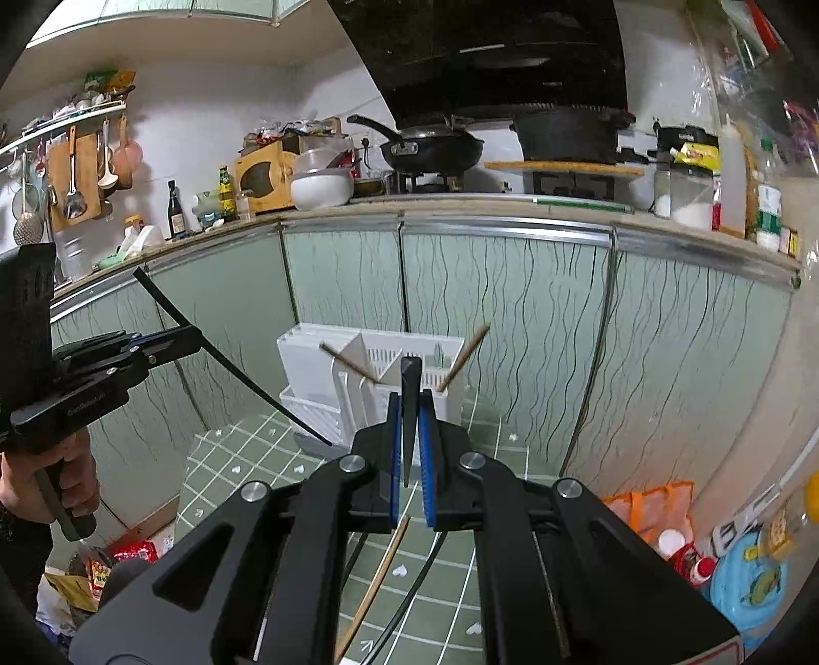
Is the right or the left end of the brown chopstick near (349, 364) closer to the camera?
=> The left end
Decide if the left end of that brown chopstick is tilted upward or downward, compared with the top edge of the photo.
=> Upward
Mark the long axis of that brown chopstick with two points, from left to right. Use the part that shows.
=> (319, 344) and (379, 383)
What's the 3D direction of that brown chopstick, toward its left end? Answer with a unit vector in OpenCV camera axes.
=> x=-0.66, y=-0.53, z=-0.53
